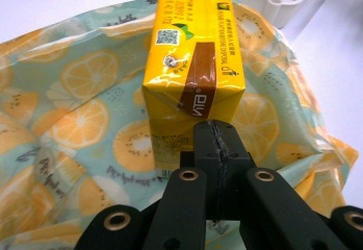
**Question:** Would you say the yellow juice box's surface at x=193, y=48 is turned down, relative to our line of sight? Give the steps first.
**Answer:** Normal (right, down, forward): x=0.02, y=-0.44, z=-0.90
Result: No.

